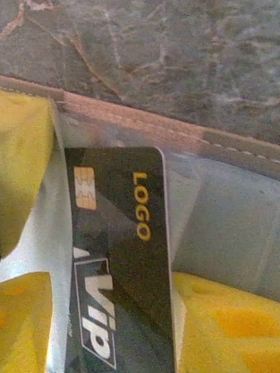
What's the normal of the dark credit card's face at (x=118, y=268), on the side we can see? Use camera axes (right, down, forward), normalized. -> (-0.60, 0.20, -0.77)
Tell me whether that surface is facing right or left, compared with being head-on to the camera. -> Left.
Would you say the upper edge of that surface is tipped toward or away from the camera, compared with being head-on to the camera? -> Toward.
